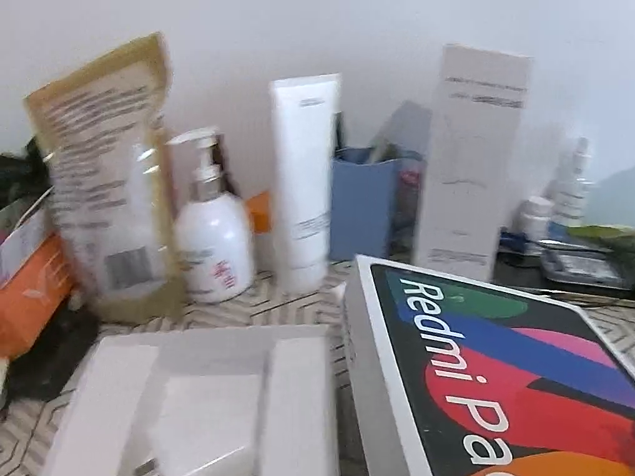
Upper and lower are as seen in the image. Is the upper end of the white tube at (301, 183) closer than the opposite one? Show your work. Ends: upper (309, 75); lower (302, 294)
Axis, lower to upper (right, down, forward): (-0.01, -0.94, -0.34)
Result: yes
